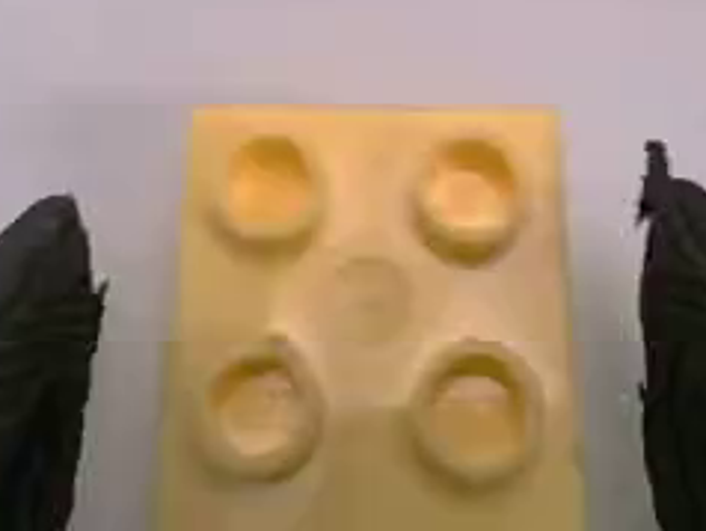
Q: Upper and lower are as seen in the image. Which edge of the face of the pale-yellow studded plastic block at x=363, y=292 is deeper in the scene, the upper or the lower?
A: upper
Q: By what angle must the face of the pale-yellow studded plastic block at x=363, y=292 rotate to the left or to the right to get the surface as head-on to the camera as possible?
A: turn it right by 2°
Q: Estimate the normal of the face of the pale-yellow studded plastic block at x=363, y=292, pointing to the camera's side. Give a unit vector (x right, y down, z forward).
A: x=-0.05, y=-0.25, z=-0.97
